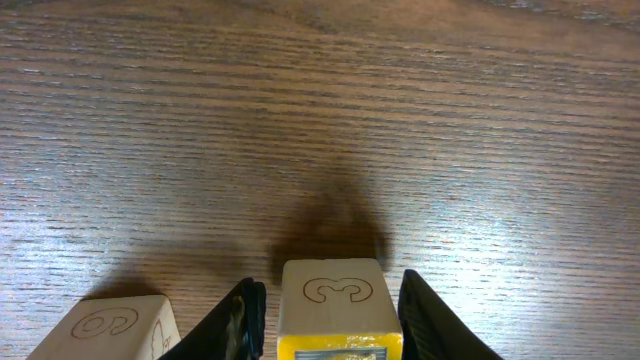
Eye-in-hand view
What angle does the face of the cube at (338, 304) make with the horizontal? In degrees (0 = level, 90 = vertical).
88°.
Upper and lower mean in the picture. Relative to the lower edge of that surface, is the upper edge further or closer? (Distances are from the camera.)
Further.
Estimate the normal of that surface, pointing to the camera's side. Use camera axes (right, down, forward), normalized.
(0.00, -0.93, -0.38)
